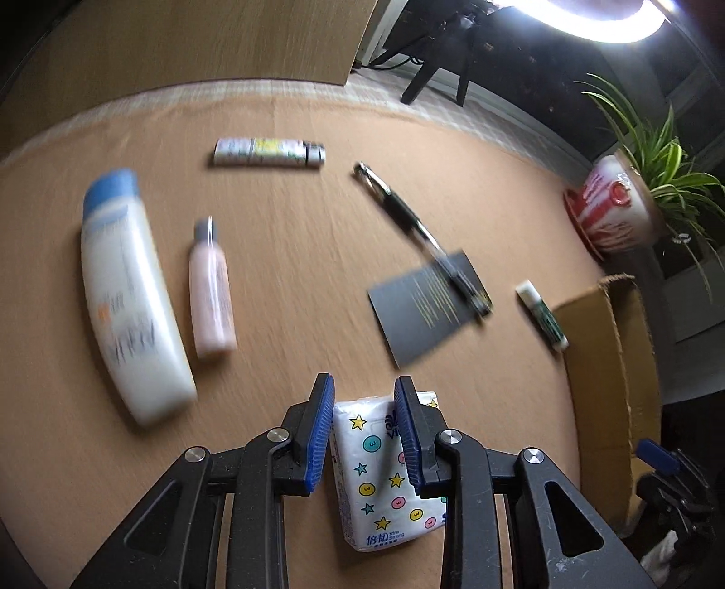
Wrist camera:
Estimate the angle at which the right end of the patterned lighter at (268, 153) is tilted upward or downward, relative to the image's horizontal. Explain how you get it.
Ends: right (325, 157); left (211, 152)
Result: Downward by 3°

